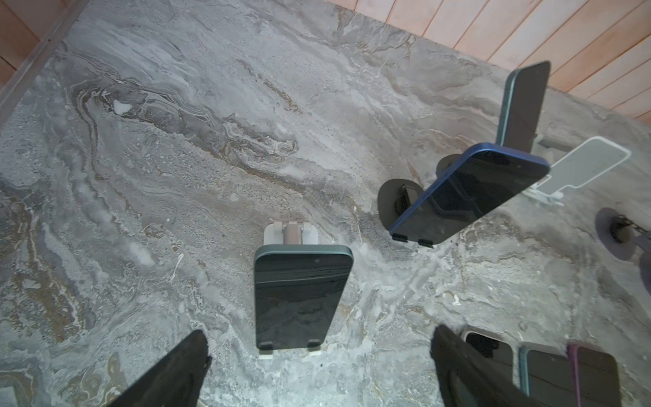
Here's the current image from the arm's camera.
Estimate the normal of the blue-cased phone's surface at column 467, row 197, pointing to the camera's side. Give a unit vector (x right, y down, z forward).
(-0.08, 0.83, -0.55)
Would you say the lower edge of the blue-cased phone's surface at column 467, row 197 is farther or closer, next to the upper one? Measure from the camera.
farther
